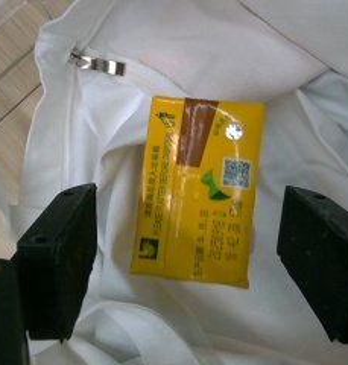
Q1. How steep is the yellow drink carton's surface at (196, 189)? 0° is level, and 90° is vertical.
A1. 1 degree.

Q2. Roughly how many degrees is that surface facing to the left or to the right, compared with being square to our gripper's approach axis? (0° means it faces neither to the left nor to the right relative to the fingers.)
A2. Left by 5 degrees.

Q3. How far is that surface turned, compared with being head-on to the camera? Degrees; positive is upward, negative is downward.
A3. 5

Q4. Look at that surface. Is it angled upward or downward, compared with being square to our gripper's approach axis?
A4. Up.

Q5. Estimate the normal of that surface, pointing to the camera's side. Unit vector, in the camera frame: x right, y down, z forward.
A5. (-0.02, -0.11, -0.99)

